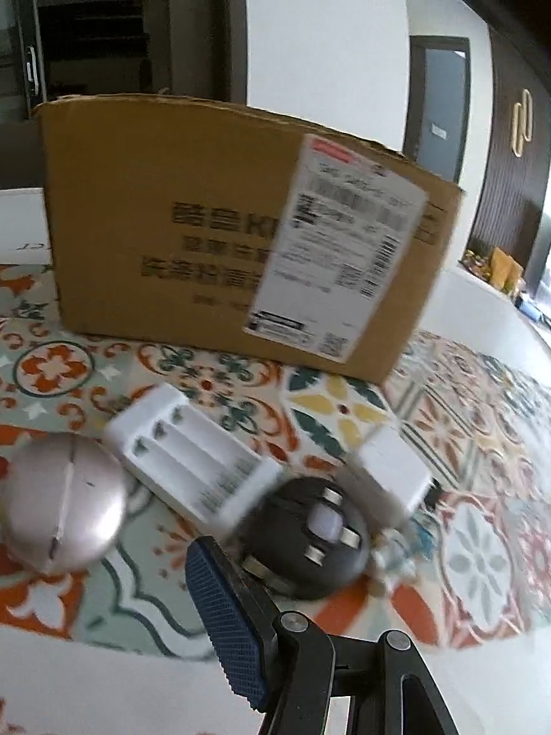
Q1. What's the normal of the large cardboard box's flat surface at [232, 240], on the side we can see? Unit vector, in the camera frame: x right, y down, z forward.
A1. (0.09, 0.66, -0.75)

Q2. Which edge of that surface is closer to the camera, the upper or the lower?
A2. Upper.

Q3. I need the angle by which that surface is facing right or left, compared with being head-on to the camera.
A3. Right by 3°.

